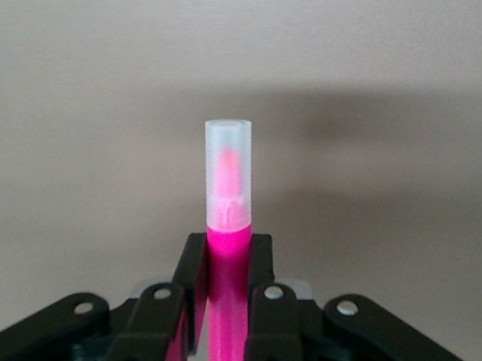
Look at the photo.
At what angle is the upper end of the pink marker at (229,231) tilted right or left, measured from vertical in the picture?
0°

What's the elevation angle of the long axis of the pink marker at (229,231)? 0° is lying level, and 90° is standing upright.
6°

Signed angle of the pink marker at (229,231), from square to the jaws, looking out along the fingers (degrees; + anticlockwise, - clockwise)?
-2

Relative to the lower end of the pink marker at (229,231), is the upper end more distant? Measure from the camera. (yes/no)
No

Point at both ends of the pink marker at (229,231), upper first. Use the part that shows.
(230,120) and (229,360)

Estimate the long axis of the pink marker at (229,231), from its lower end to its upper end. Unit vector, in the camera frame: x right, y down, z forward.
x=0.00, y=-0.97, z=-0.24

